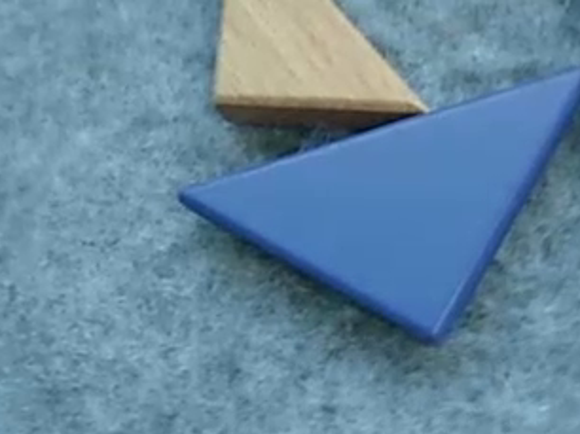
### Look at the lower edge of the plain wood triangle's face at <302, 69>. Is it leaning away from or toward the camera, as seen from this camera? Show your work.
Normal (right, down, forward): (-0.22, -0.32, -0.92)
Result: Toward.

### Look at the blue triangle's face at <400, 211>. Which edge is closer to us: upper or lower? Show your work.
Normal (right, down, forward): (-0.25, -0.32, -0.92)
Result: Lower.

